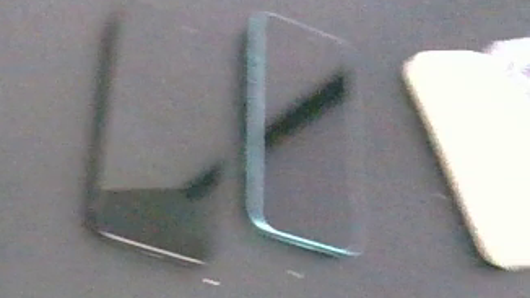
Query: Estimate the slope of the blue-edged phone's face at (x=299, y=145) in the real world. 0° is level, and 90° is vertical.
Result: 1°
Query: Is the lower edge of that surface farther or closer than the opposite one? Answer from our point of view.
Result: closer
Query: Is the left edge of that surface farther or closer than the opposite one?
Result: closer
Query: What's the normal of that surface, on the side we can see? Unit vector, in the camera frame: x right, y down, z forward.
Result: (0.61, -0.44, -0.66)
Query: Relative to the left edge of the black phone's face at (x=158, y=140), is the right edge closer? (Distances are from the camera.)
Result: no
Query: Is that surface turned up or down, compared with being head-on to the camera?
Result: up
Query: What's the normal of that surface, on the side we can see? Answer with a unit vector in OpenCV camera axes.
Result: (0.61, -0.45, -0.66)
